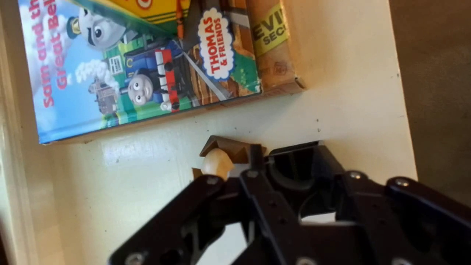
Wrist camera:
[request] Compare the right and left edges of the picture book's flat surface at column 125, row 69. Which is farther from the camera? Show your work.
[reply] Normal (right, down, forward): x=-0.36, y=0.03, z=-0.93
Result: The left edge
